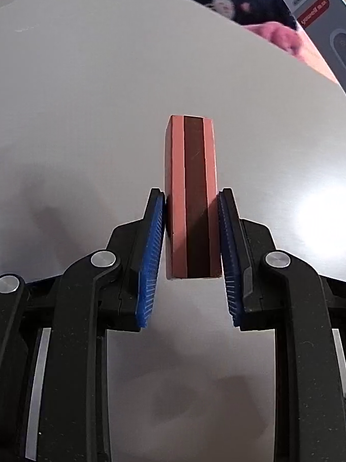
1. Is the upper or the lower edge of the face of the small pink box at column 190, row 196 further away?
The upper edge.
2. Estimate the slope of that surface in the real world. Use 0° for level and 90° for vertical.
12 degrees.
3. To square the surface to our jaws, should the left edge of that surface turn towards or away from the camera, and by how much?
Turn it 10 degrees away from the camera.
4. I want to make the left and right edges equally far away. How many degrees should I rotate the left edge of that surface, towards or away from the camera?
Turn it 10 degrees away from the camera.
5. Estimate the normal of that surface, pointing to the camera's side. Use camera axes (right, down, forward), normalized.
x=0.12, y=-0.15, z=-0.98
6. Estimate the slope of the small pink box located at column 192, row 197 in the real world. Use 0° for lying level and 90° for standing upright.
10 degrees.
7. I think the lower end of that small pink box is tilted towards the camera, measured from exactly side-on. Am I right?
Yes.
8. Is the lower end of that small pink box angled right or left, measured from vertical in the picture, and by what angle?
2 degrees right.
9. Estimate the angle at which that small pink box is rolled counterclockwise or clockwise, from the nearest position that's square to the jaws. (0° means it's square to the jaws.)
2 degrees counterclockwise.
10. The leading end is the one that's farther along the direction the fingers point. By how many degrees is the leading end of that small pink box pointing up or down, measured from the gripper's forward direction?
47 degrees up.
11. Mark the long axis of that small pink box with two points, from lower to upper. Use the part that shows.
column 194, row 279 and column 189, row 114
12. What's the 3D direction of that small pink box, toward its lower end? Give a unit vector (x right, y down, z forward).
x=0.01, y=0.99, z=-0.16
